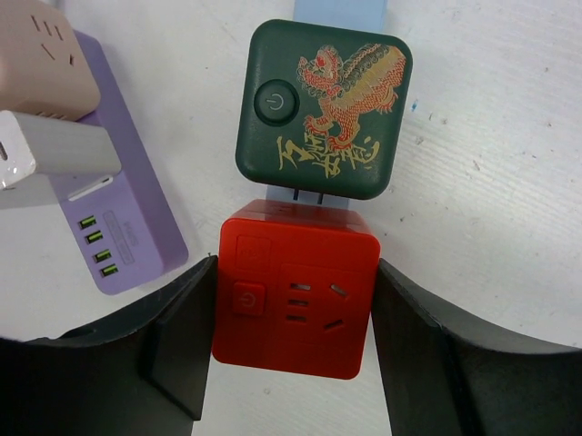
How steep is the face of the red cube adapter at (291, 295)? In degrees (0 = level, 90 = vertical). 11°
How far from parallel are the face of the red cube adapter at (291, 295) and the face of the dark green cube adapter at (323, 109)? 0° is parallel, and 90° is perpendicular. 10°
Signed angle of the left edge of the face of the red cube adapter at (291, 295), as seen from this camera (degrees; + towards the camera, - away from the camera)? -3
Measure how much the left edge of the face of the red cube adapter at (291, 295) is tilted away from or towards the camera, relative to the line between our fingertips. Away by 2°
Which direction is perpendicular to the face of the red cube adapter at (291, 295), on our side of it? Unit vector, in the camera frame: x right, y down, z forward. (-0.05, 0.02, -1.00)
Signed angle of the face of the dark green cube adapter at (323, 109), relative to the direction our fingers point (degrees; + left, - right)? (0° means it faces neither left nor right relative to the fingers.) 9
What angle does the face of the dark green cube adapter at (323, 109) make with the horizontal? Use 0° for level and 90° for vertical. 2°
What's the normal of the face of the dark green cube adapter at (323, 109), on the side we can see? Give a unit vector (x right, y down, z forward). (-0.15, 0.16, -0.98)
